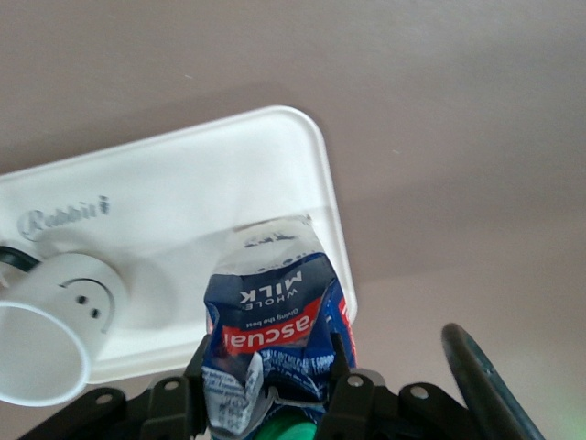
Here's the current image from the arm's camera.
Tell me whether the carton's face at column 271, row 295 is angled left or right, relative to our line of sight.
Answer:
left
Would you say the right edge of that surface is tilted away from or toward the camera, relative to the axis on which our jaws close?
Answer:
toward
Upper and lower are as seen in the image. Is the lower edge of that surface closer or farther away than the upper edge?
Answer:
closer
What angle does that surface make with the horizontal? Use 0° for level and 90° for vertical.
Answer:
89 degrees
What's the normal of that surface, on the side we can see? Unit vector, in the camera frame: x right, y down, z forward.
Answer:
x=-0.16, y=-0.92, z=-0.37
